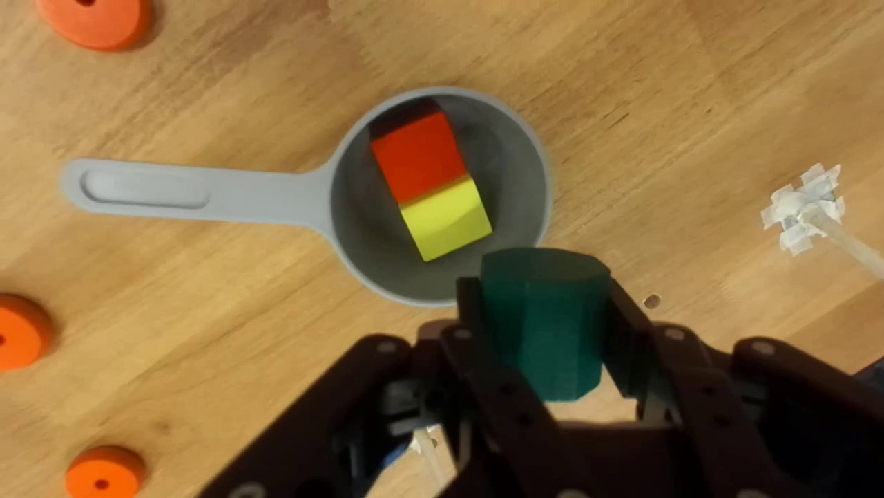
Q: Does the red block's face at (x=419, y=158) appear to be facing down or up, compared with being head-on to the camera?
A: down
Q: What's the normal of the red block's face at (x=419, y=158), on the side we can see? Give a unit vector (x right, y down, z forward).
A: [0.11, 0.41, -0.90]
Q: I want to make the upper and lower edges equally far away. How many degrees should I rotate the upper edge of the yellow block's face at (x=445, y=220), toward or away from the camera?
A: turn it away from the camera by 25°
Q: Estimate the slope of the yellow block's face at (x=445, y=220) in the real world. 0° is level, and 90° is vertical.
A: 5°
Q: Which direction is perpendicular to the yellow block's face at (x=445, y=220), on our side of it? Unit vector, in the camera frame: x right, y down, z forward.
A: [0.15, 0.47, -0.87]
